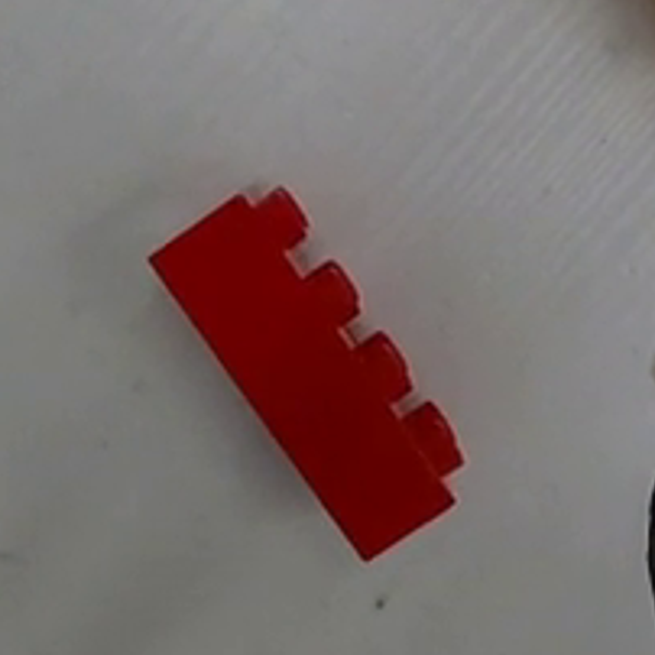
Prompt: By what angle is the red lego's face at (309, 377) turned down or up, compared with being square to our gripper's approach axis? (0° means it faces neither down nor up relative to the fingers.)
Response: up by 42°

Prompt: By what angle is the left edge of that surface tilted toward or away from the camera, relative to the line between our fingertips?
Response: toward by 2°

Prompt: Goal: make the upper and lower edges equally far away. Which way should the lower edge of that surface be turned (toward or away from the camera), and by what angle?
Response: turn it toward the camera by 9°

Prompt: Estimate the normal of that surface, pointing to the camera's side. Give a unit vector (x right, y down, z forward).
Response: x=0.03, y=0.12, z=-0.99

